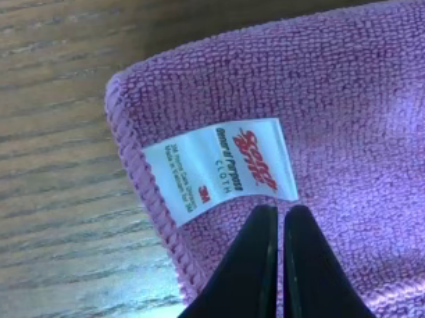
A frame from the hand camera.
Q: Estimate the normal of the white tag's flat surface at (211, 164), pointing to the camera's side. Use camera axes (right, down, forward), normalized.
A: (0.05, 0.10, -0.99)
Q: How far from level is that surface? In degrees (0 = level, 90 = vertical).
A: 8 deg
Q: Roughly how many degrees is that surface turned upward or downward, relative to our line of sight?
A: downward by 7 deg
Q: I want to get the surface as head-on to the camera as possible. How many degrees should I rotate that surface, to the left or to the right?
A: turn it to the left by 3 deg
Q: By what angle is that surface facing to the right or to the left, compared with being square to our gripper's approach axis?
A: to the right by 12 deg
